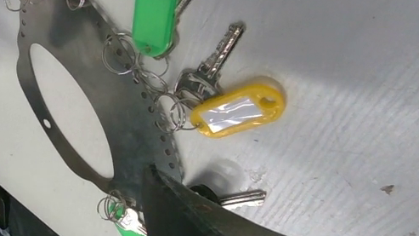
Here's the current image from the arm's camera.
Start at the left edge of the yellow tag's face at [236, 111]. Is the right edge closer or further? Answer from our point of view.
closer
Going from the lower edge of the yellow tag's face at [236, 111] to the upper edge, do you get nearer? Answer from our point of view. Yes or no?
yes
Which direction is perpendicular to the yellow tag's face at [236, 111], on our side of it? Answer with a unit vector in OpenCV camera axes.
(-0.32, 0.55, -0.77)
